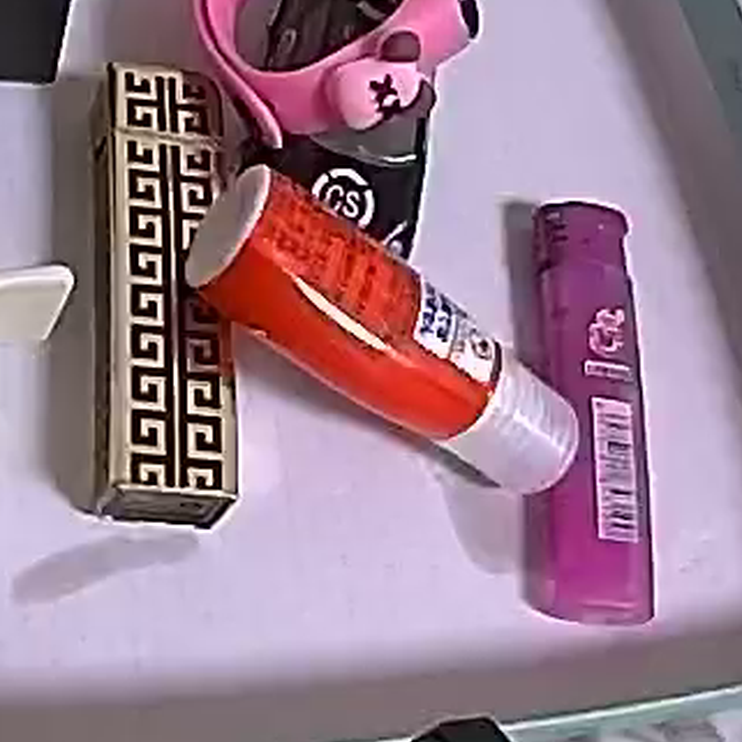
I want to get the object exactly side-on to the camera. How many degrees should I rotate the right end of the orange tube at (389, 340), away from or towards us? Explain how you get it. Ends: right (566, 473); left (209, 211)
Axis, left to right (right, down, forward): x=0.73, y=0.51, z=0.46
Result: turn it 28 deg towards us
